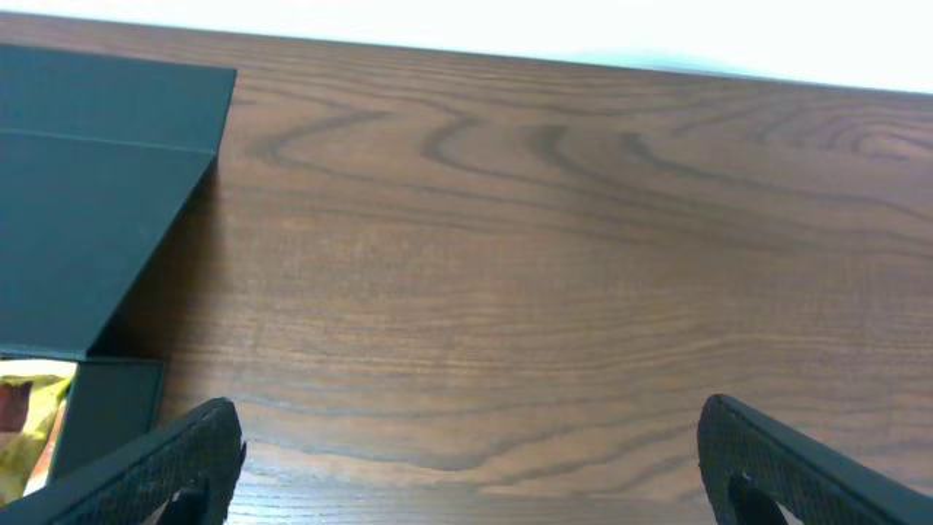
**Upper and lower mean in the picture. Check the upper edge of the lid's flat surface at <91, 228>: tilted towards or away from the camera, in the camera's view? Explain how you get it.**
Normal (right, down, forward): (0.07, -0.66, -0.75)
Result: away

